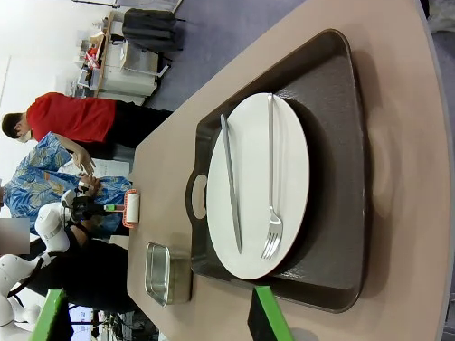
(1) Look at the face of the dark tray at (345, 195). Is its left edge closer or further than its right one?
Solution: Further
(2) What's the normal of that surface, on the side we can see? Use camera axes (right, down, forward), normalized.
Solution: (-0.83, -0.11, -0.54)
